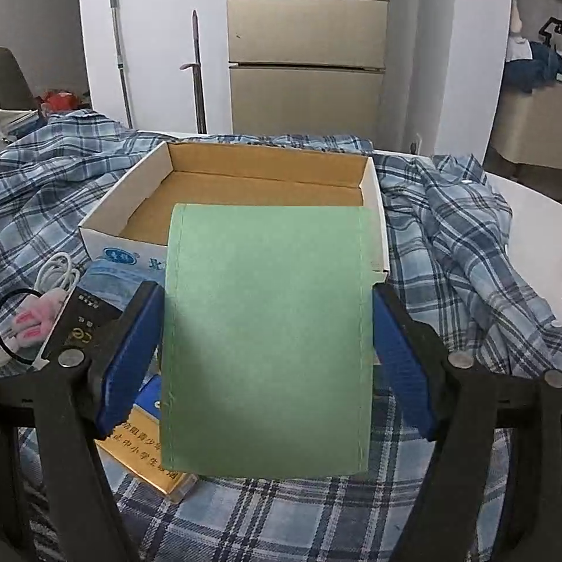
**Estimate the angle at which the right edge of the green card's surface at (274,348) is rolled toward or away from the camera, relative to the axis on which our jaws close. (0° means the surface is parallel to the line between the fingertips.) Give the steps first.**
Normal (right, down, forward): [0.02, -0.19, -0.98]
Line between the fingertips: [1.00, 0.00, 0.06]
Result: Toward by 2 deg.

